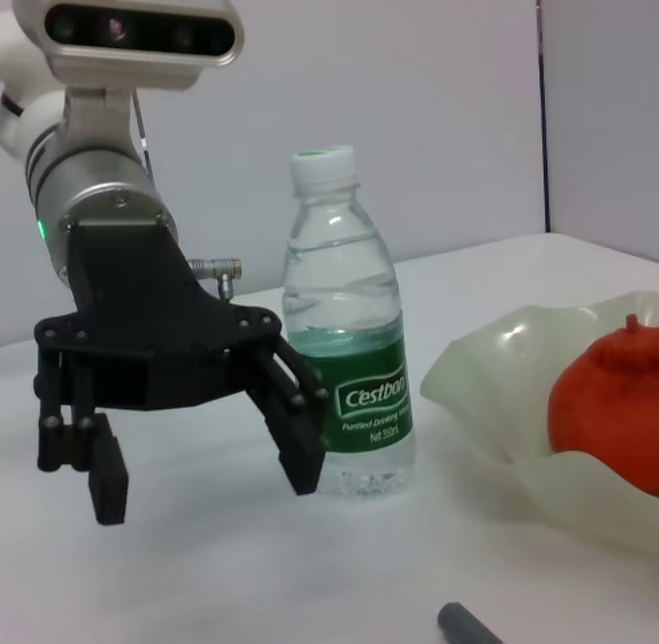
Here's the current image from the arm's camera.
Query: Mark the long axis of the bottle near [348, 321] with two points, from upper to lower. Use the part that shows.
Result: [312, 151] and [386, 493]
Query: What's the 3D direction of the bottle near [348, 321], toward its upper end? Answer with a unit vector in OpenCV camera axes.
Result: (-0.21, -0.96, -0.17)
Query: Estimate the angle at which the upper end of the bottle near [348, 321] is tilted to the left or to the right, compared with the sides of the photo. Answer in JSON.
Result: {"direction": "left", "degrees": 12}
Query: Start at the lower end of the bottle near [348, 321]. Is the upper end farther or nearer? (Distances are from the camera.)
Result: Nearer.
